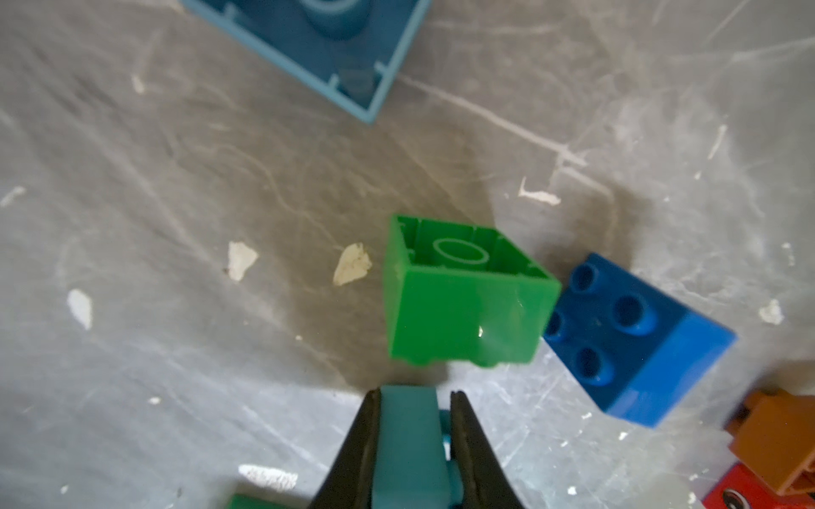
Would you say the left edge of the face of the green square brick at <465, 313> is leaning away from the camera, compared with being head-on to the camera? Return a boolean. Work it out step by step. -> Normal (right, down, forward): x=0.14, y=0.38, z=-0.91
Result: false
